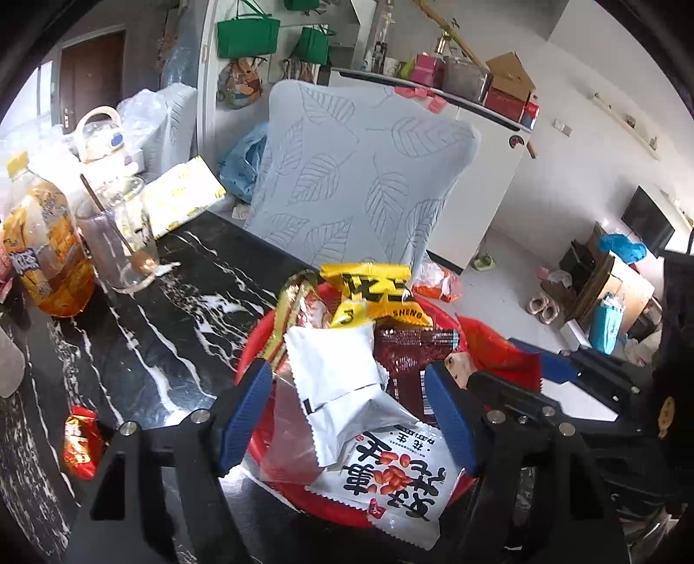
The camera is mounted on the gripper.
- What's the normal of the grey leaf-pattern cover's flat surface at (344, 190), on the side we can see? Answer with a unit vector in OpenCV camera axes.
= [-0.31, 0.22, -0.92]
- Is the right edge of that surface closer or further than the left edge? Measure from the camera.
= Closer.
